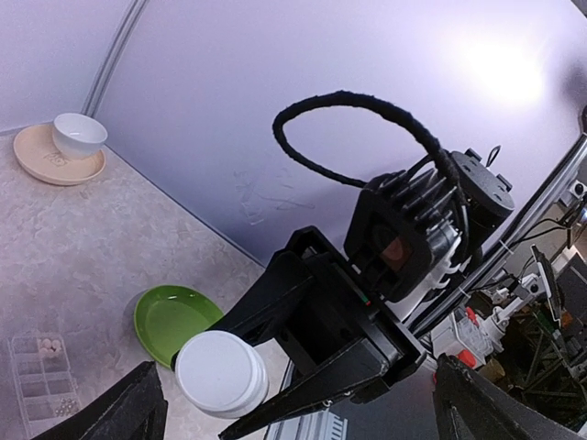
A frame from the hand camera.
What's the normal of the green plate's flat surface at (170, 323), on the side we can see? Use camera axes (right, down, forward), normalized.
x=0.56, y=-0.72, z=-0.41
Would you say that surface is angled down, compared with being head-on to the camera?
No.
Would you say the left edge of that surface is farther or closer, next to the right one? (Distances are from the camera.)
Closer.
